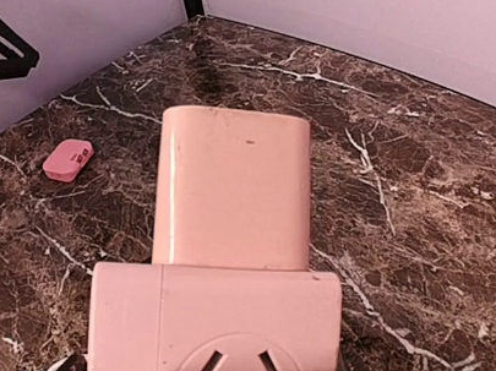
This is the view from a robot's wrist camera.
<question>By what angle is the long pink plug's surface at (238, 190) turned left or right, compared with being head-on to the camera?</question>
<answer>right by 11 degrees</answer>
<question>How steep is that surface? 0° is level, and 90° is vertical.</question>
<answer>36 degrees</answer>
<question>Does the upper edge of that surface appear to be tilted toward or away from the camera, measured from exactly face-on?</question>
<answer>away</answer>
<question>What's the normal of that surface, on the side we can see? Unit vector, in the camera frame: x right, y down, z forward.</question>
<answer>x=0.22, y=-0.21, z=-0.95</answer>
